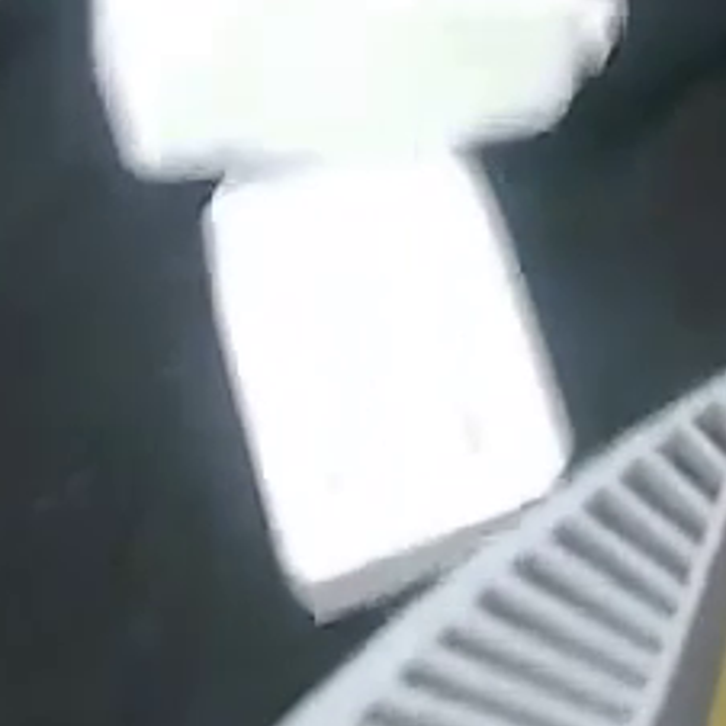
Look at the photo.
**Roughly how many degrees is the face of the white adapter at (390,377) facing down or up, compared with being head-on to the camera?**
Up by 18 degrees

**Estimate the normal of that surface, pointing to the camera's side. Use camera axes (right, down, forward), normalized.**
(-0.12, -0.31, -0.94)

